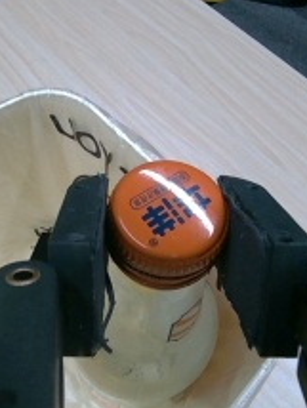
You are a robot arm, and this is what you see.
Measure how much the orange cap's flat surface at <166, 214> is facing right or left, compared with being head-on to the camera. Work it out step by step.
Normal (right, down, forward): (0.08, -0.51, -0.85)
Result: Right by 7°.
